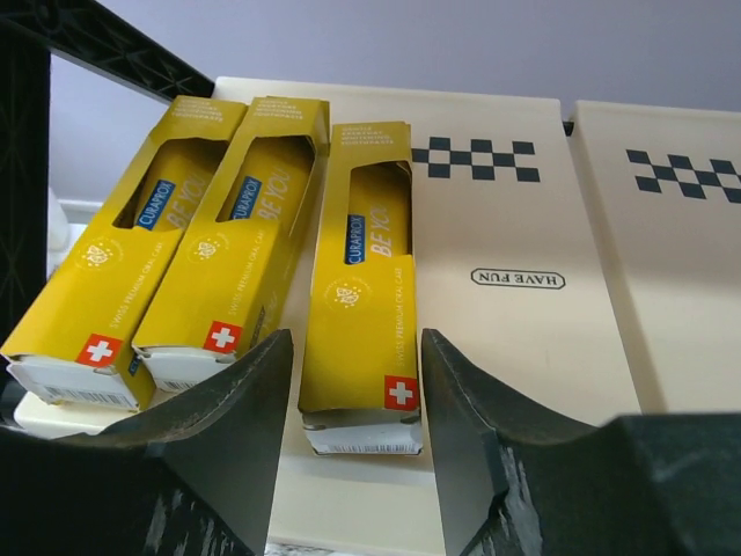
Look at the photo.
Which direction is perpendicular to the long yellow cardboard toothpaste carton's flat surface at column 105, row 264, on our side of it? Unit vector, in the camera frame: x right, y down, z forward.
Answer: (0.13, -0.64, -0.75)
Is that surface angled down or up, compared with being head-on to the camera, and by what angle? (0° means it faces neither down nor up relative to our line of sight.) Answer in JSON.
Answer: {"direction": "up", "degrees": 43}
